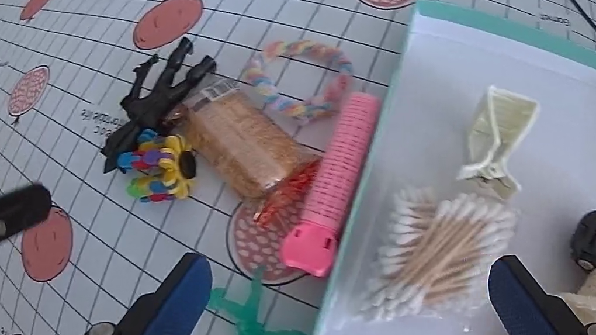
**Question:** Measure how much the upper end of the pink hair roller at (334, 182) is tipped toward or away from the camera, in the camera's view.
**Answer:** 19° away.

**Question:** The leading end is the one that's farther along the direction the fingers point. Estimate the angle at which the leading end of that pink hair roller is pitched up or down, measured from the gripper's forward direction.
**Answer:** 52° up.

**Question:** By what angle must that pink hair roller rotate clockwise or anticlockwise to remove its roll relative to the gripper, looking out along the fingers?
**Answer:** Turn it 22° anticlockwise.

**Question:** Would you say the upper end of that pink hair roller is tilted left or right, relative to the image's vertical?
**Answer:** Right.

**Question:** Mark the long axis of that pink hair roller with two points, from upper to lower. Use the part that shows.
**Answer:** (366, 92) and (302, 272)

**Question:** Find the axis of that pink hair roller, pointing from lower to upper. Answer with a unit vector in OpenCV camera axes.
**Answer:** [0.35, -0.89, 0.30]

